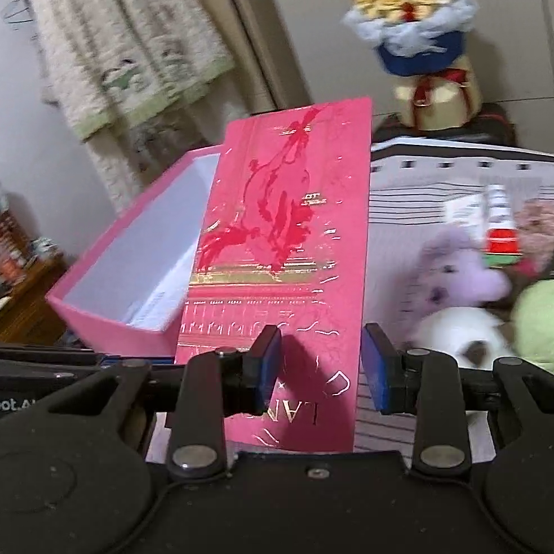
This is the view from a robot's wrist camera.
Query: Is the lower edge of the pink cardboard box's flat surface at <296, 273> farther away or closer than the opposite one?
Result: closer
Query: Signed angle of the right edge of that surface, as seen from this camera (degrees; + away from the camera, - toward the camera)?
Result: -22
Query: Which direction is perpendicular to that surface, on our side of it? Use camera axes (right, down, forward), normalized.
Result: (-0.38, -0.39, -0.84)
